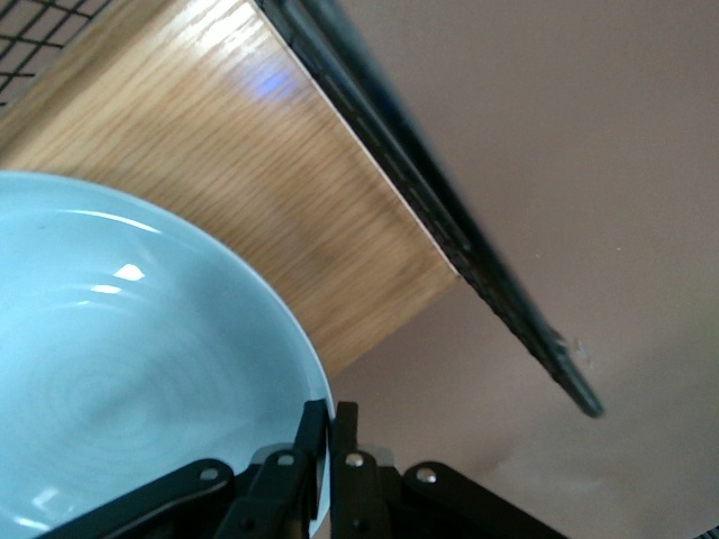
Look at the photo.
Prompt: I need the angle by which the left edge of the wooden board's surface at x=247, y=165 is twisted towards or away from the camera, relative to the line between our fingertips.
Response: towards by 8°

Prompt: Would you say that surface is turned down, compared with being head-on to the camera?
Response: yes

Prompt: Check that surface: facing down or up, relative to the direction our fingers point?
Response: down

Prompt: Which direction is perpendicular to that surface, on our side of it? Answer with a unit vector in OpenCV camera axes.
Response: x=0.14, y=0.40, z=-0.90

